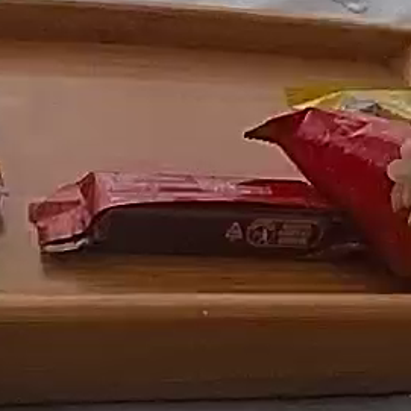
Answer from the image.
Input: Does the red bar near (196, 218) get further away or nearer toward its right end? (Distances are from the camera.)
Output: Further away
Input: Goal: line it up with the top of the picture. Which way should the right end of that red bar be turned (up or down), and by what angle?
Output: Turn it 1° up
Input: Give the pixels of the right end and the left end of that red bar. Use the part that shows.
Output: (363, 223) and (28, 215)
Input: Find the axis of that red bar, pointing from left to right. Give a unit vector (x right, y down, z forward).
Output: (0.97, 0.02, 0.26)
